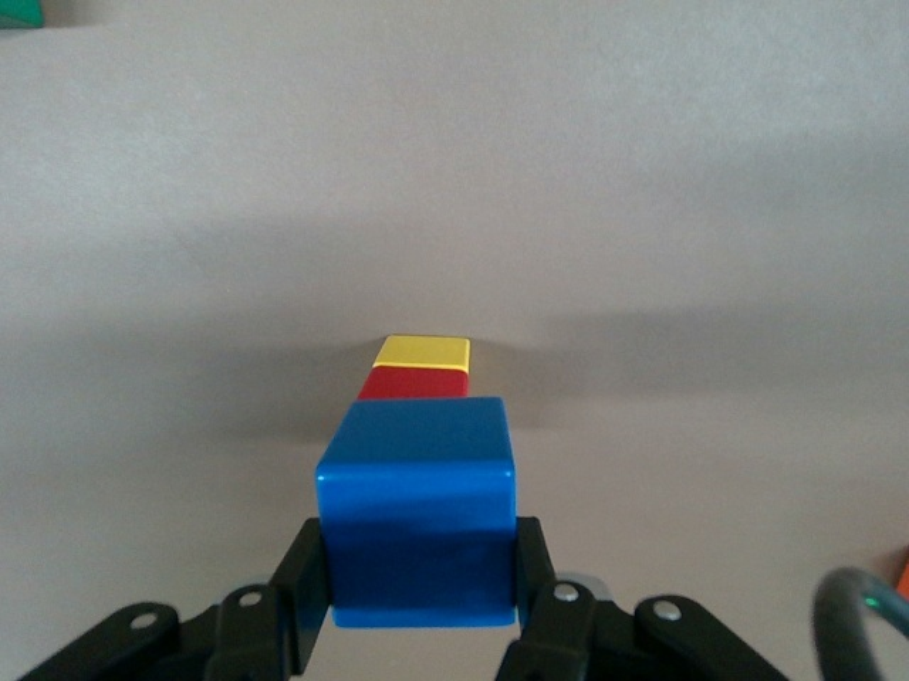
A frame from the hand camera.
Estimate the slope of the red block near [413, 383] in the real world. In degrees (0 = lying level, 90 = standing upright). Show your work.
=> Ends: right [467, 384]; left [358, 382]
Axis, left to right (right, down, forward): x=1.00, y=0.01, z=-0.04
Up: x=-0.05, y=0.31, z=-0.95
Result: 1°
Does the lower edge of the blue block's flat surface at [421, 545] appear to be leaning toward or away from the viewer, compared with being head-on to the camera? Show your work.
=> Normal (right, down, forward): x=-0.03, y=0.20, z=-0.98
Result: away from the viewer
